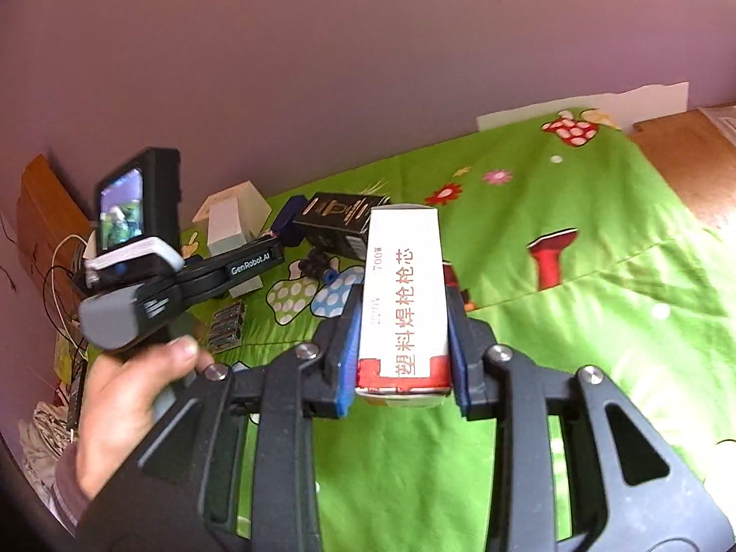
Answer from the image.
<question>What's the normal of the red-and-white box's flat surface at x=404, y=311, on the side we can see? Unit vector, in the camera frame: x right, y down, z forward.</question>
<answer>(-0.18, -0.51, -0.84)</answer>
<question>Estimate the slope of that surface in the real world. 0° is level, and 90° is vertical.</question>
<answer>18°.</answer>
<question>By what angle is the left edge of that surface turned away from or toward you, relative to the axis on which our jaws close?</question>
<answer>Away from me by 5°.</answer>
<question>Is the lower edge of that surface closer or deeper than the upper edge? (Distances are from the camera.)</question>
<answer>Closer.</answer>
